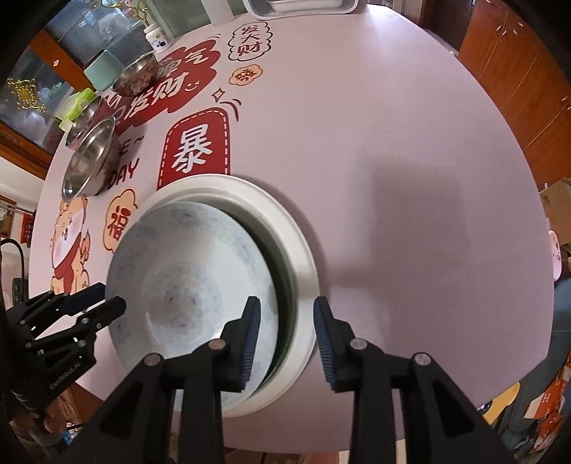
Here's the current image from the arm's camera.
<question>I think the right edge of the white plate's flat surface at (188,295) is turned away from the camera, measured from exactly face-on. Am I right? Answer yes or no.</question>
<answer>No</answer>
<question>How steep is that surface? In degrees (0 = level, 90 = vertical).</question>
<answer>2 deg</answer>
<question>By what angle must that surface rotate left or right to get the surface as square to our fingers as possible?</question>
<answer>Turn it 10 deg right</answer>
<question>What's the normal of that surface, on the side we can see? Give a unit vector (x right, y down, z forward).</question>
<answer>(-0.17, -0.21, -0.96)</answer>
